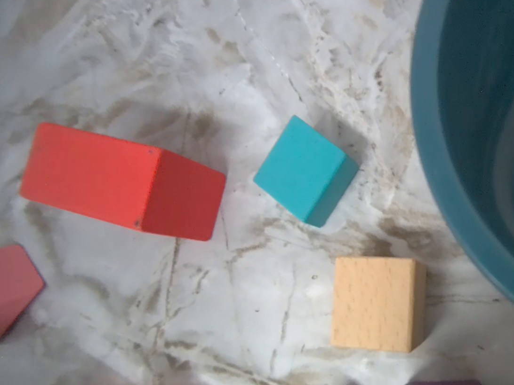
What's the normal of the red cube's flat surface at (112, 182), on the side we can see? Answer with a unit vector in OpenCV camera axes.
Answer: [-0.62, -0.24, -0.74]
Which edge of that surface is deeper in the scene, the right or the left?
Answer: Left.
